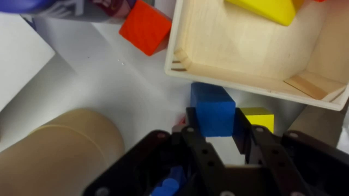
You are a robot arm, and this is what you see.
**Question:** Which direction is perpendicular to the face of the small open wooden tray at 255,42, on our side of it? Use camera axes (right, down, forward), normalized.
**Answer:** x=-0.09, y=0.33, z=-0.94

